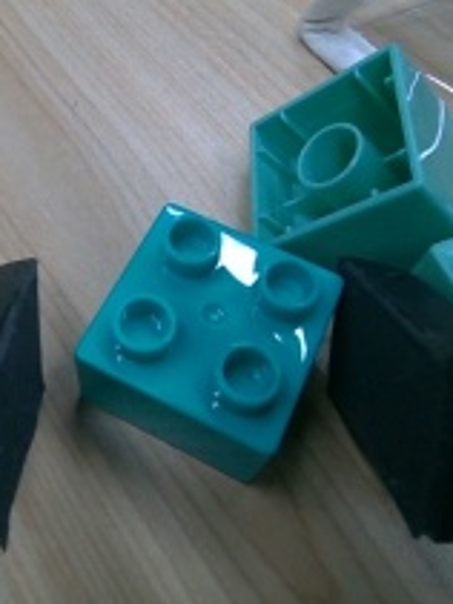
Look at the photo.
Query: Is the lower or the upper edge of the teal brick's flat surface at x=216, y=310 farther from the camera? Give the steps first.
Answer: Normal (right, down, forward): (0.12, -0.42, -0.90)
Result: The upper edge.
